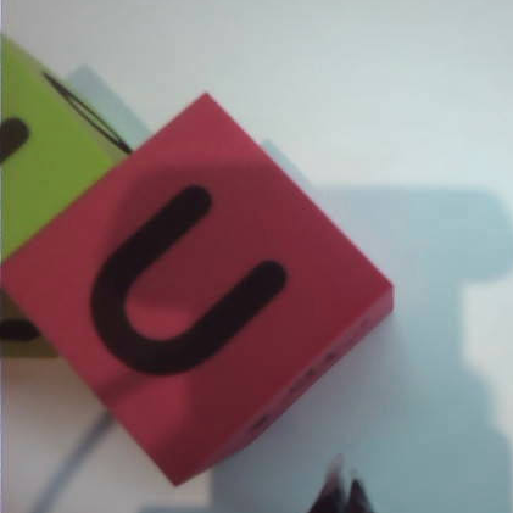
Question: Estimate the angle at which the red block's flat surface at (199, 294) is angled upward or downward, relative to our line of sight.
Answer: upward by 7°

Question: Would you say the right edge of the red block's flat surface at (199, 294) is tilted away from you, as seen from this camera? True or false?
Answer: false

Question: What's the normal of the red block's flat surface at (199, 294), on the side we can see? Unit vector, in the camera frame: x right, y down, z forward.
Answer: [-0.20, -0.17, -0.96]

